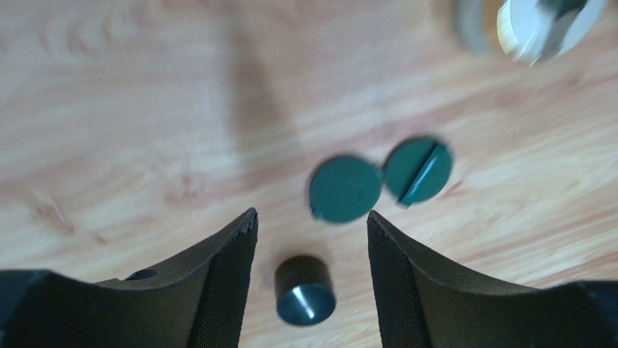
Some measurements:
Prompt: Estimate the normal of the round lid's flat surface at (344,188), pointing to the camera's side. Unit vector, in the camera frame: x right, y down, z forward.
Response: [0.19, 0.35, -0.92]

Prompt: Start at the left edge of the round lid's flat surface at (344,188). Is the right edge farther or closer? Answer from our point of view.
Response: farther

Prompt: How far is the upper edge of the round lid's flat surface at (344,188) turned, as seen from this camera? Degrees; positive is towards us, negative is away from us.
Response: 24

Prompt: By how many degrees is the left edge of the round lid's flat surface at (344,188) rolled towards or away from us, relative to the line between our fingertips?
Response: 12 degrees towards

